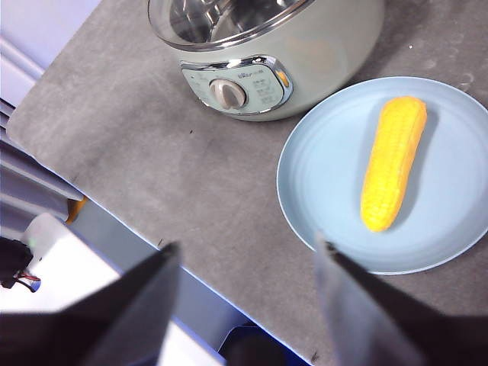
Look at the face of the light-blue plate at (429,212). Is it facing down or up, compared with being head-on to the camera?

Up.

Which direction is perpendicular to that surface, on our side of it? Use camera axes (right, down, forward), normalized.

x=-0.43, y=-0.43, z=-0.79

